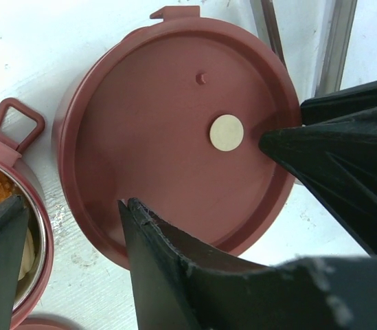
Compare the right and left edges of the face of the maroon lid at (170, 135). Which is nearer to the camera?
Left.

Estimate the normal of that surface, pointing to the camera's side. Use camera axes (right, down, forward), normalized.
x=0.49, y=0.19, z=-0.85

